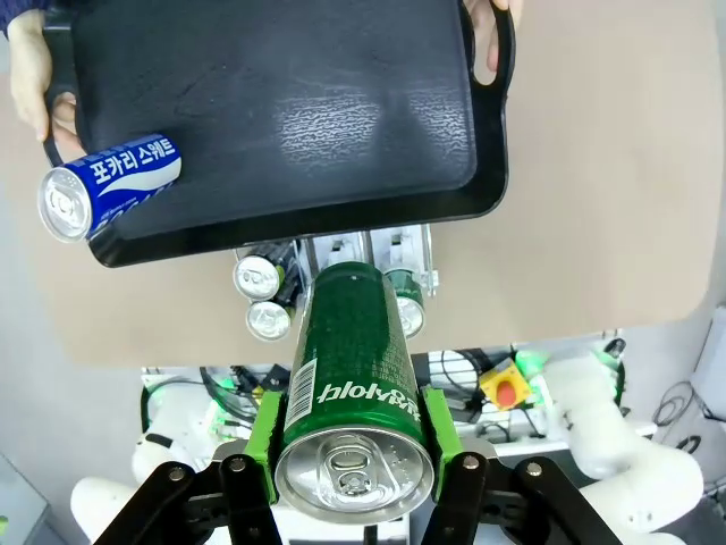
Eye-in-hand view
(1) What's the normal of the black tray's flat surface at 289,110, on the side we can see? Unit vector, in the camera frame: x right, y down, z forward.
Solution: x=-0.03, y=0.45, z=-0.89
